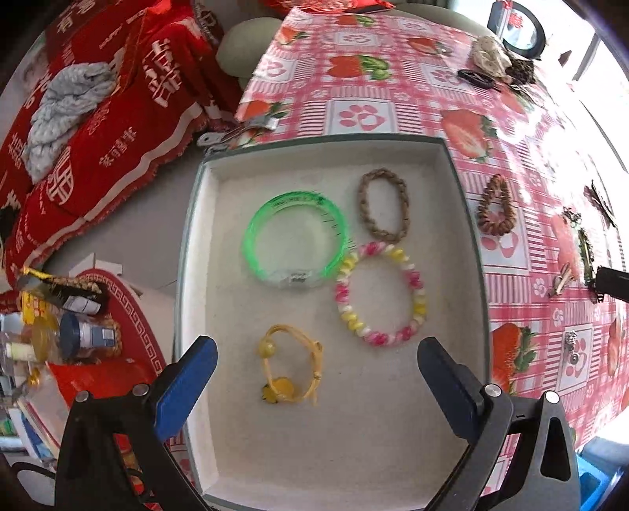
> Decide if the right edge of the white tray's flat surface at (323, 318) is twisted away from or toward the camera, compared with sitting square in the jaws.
Toward
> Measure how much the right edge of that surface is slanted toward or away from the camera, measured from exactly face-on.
6 deg toward
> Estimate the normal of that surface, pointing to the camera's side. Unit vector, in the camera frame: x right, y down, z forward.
[-0.14, -0.29, -0.95]
